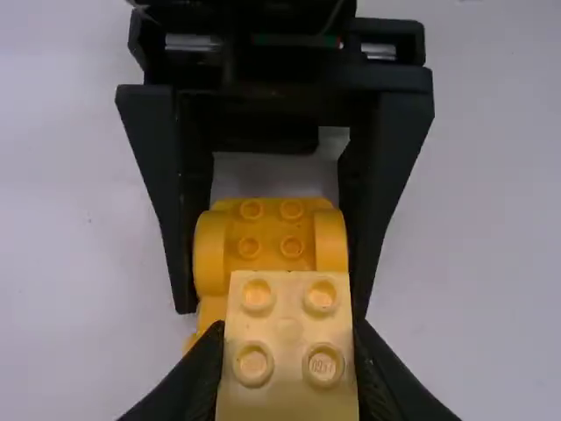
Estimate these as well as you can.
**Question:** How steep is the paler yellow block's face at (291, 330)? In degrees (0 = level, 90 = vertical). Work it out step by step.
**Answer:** Normal (right, down, forward): x=-0.03, y=-0.49, z=-0.87
Up: x=-0.02, y=-0.47, z=-0.88
Result: 1 degree

